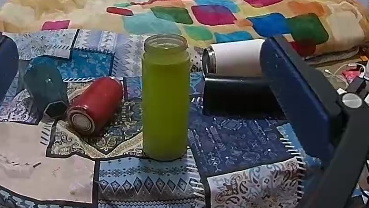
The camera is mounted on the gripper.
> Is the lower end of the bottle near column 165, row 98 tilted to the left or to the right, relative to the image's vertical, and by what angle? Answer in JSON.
{"direction": "left", "degrees": 2}
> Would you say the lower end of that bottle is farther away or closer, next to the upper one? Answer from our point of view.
farther away
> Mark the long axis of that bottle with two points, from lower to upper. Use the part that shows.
column 163, row 160 and column 167, row 34
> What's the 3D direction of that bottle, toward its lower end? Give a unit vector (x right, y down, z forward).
(-0.03, 0.86, 0.51)
